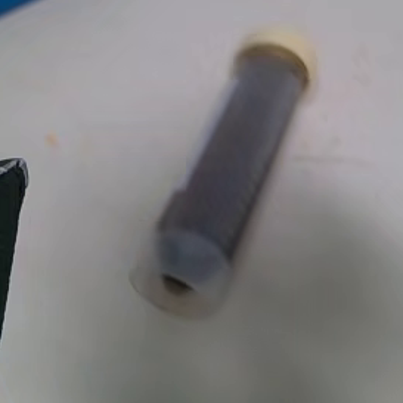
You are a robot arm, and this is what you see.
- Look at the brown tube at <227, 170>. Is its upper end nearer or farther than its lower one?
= farther
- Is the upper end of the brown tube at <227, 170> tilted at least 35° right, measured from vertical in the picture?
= no
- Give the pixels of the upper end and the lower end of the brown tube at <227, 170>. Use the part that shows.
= <293, 31> and <162, 308>
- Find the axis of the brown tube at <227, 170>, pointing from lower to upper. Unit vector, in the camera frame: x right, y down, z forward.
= x=0.36, y=-0.74, z=0.56
